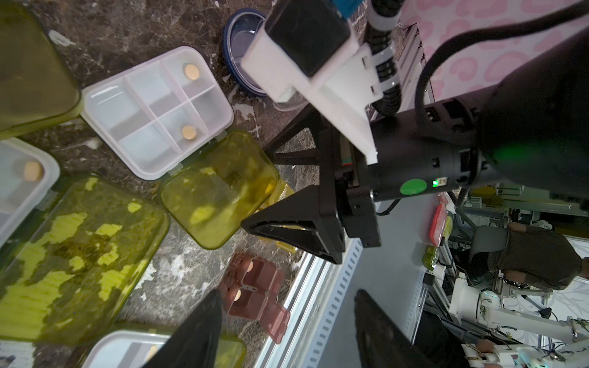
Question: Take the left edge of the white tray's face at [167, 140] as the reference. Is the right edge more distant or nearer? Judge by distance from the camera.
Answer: More distant

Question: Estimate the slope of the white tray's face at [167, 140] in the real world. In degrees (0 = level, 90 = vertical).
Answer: 3 degrees

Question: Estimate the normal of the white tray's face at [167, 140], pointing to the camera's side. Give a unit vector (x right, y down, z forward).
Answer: (0.69, 0.10, -0.72)

